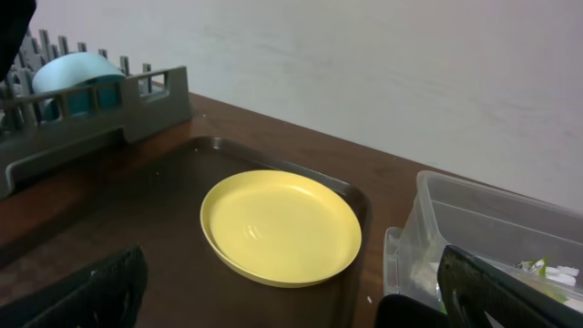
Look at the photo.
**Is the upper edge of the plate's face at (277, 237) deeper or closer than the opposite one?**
Deeper.

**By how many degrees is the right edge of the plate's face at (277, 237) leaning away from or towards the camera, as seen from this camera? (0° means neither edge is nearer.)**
11 degrees away.

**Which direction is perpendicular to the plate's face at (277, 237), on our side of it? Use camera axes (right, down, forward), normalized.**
[0.16, -0.84, -0.52]

